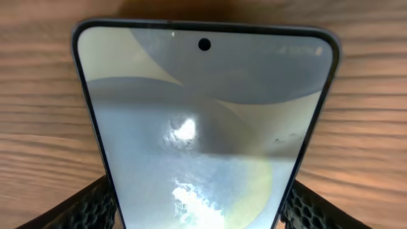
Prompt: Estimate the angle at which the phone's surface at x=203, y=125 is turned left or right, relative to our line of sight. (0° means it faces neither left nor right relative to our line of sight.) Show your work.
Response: Normal (right, down, forward): (-0.05, 0.50, -0.87)
Result: left by 3 degrees

